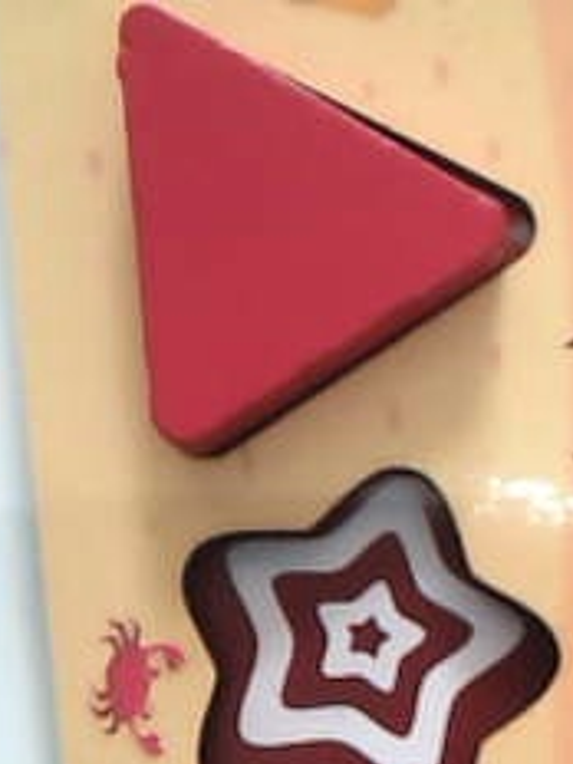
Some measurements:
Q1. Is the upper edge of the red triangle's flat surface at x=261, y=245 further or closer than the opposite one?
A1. further

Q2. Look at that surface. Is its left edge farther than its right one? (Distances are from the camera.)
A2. yes

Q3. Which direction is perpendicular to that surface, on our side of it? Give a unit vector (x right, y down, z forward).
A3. (-0.15, -0.13, -0.98)

